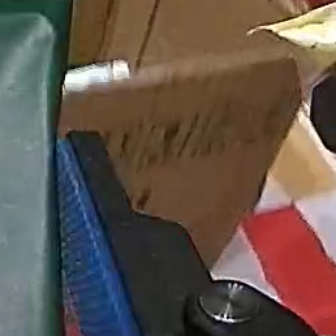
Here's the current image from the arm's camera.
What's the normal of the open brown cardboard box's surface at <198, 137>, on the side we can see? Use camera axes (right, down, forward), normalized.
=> x=0.43, y=0.74, z=-0.51
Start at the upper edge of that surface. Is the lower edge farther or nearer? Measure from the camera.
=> Farther
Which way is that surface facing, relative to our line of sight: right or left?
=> Right
